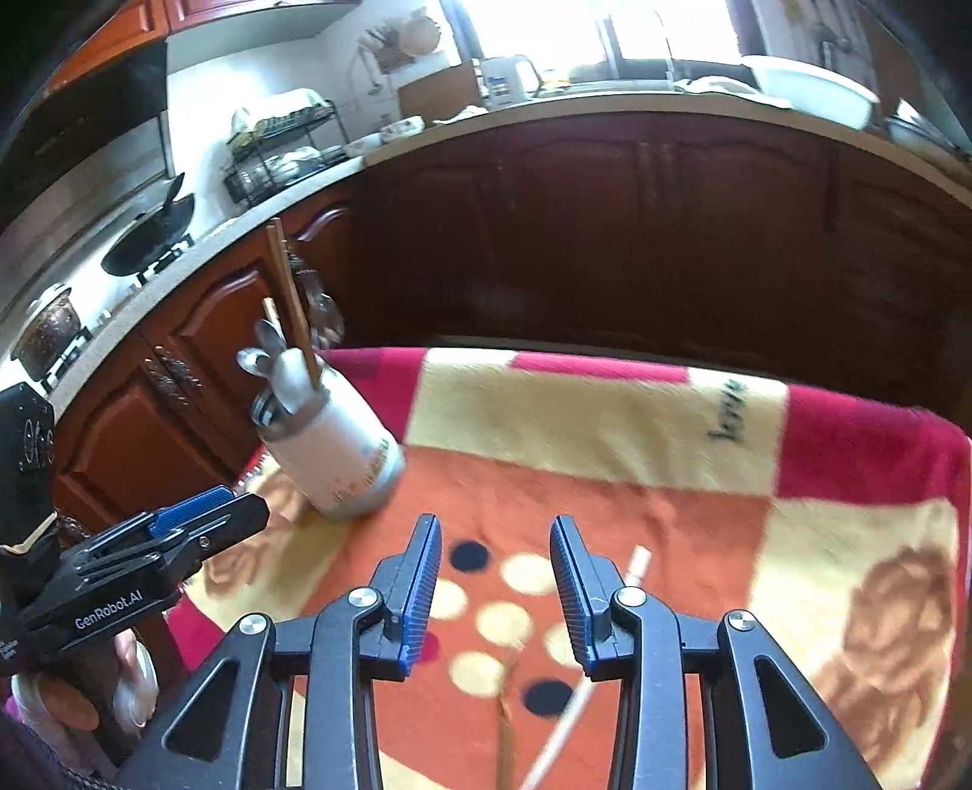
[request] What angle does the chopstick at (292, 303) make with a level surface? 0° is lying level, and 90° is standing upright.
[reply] 75 deg
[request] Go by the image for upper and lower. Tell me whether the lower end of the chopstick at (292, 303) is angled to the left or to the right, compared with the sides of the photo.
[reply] right
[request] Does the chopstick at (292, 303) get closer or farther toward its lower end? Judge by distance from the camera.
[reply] farther
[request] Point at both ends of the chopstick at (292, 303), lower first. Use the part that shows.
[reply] (320, 387) and (270, 219)
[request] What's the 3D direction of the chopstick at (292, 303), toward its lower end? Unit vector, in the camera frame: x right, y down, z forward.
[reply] [0.12, 0.86, 0.50]
